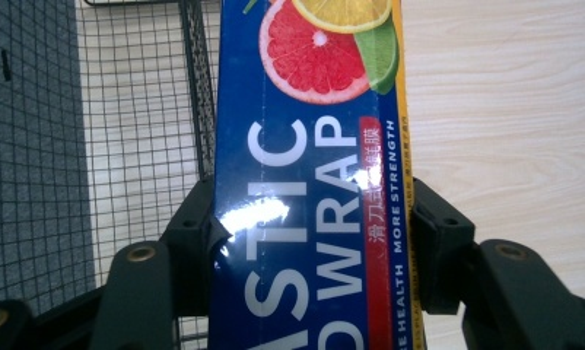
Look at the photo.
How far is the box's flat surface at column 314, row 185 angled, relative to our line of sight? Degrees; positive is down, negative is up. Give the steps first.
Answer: Normal (right, down, forward): x=0.04, y=-0.19, z=-0.98
Result: -9
